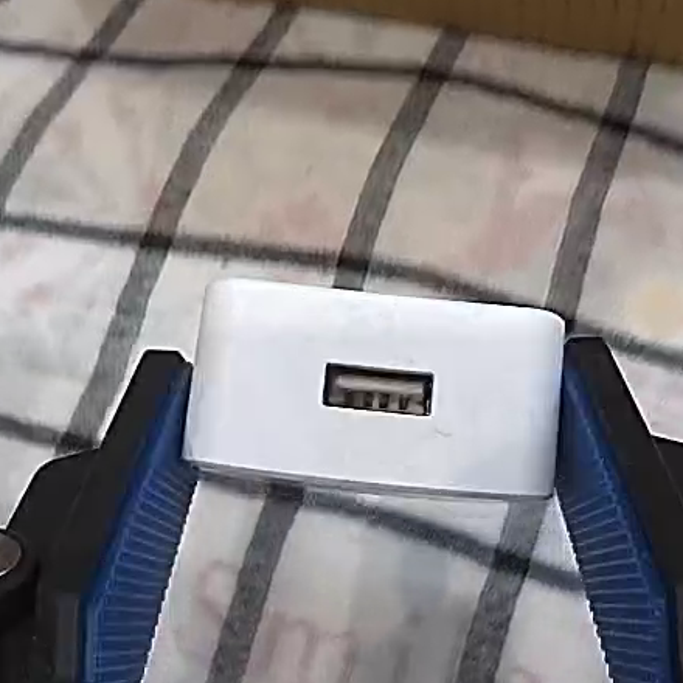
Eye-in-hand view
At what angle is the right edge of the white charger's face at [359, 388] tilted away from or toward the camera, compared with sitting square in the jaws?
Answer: 1° toward the camera.
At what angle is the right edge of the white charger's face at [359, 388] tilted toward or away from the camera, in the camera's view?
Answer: 1° toward the camera.
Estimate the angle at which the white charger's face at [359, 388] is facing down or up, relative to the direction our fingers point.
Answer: 33° up.
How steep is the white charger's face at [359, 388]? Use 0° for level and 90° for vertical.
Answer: 18°.
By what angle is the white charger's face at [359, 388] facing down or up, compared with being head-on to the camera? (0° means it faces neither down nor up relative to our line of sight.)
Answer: 2° up.
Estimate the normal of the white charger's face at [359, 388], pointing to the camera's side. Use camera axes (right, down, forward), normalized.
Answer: x=-0.03, y=-0.08, z=-1.00
